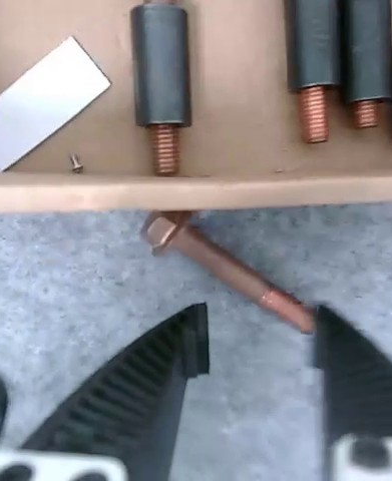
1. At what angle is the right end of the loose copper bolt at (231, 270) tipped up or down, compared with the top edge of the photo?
34 deg down
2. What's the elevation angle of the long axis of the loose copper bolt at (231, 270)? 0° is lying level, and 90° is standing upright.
4 deg
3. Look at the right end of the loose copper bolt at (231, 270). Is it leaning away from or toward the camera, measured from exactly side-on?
away
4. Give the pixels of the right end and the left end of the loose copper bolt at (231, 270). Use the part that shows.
(314, 327) and (149, 214)
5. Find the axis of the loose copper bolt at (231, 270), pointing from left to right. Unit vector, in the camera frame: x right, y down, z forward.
(0.79, 0.55, 0.28)
